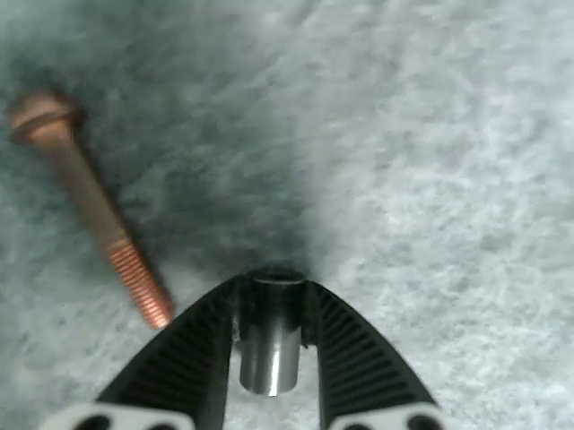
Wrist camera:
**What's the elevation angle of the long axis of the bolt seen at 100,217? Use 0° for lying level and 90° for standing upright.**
1 deg

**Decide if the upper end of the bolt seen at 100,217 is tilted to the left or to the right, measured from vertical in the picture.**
Left

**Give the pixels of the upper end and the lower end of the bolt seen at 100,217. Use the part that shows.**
29,94 and 164,326

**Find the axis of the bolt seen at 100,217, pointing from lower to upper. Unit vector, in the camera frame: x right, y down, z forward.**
x=-0.44, y=-0.89, z=-0.17

